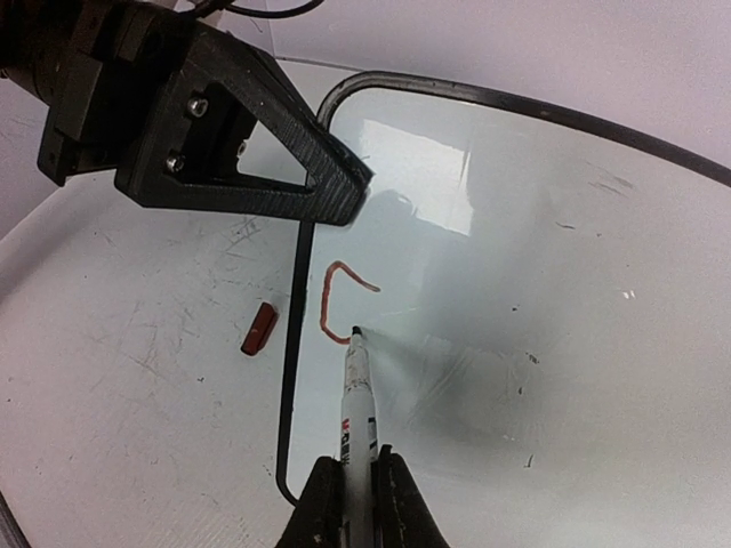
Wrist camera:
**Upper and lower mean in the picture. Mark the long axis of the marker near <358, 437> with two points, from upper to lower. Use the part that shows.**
<358, 327> and <358, 547>

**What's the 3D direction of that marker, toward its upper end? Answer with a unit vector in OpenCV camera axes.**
(-0.02, -0.43, 0.90)

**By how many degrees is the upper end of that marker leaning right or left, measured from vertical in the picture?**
0°

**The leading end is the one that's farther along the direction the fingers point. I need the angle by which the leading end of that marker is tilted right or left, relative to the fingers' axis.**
0°

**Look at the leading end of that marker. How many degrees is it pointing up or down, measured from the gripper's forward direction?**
Down by 1°

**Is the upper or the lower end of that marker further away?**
Upper

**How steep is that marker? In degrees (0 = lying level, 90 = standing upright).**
25°

